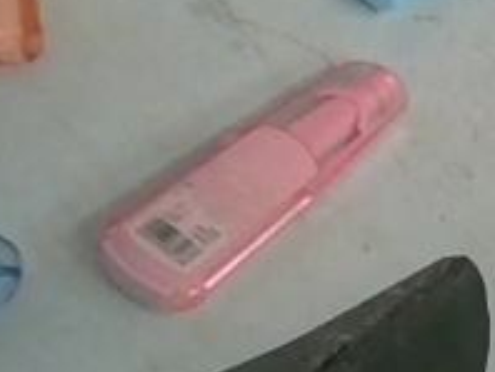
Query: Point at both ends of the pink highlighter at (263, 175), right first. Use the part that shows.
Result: (389, 68) and (123, 292)
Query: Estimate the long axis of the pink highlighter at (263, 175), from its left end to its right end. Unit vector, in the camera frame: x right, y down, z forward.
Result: [0.65, -0.61, 0.46]
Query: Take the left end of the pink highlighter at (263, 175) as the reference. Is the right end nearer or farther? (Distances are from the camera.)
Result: farther
